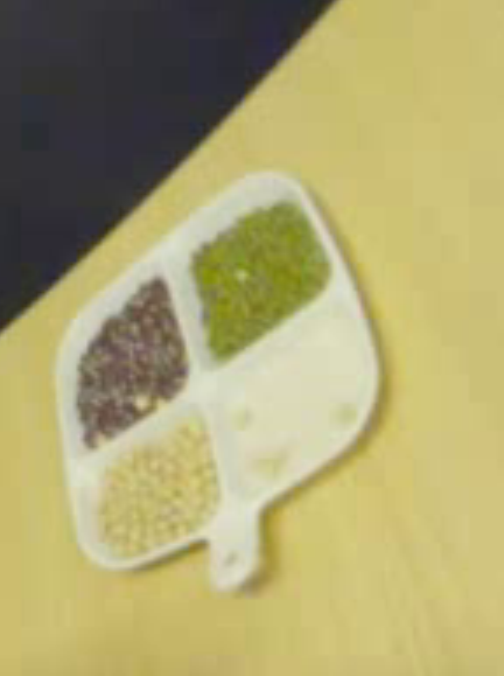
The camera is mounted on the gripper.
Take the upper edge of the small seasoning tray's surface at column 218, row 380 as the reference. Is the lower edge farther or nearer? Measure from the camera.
Nearer.
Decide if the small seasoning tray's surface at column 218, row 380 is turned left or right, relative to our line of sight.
Left.
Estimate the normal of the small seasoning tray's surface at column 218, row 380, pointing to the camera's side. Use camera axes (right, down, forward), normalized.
[-0.60, -0.38, -0.71]
